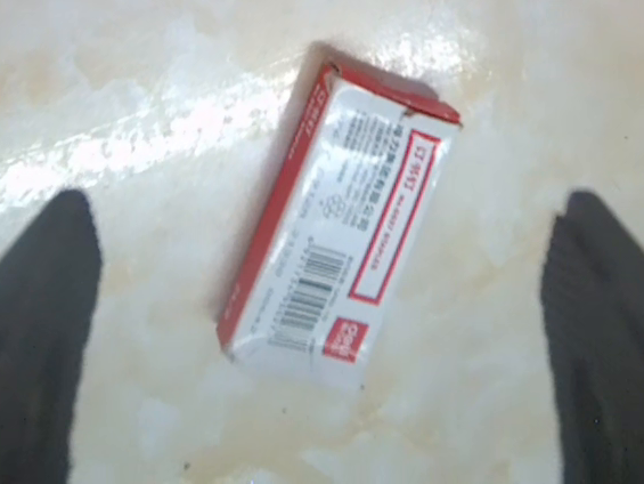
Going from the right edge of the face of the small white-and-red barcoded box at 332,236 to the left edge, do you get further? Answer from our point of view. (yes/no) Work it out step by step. Normal (right, down, forward): (0.33, 0.52, -0.79)
Result: no
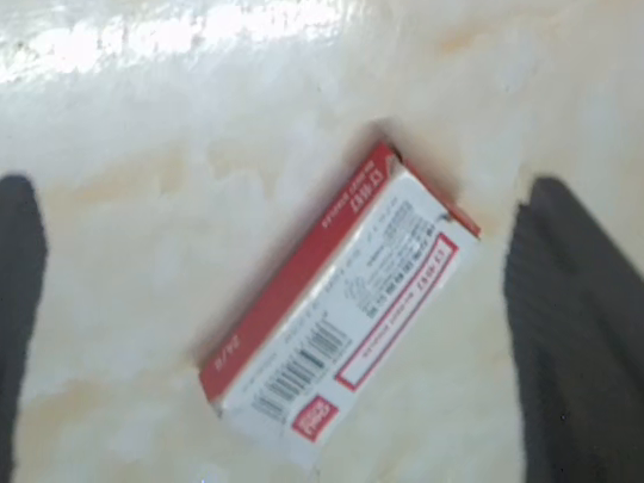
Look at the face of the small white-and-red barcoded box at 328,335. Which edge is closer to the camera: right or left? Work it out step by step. Normal (right, down, forward): (0.45, 0.61, -0.65)
Result: left
